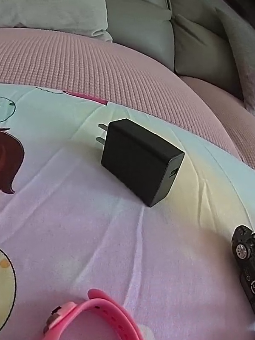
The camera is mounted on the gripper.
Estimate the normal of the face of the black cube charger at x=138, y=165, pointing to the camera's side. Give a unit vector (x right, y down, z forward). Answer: x=-0.57, y=0.21, z=-0.80
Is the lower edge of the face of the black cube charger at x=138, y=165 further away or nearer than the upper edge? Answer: further away
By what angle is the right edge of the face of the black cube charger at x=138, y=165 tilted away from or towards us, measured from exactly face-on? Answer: 33° towards us
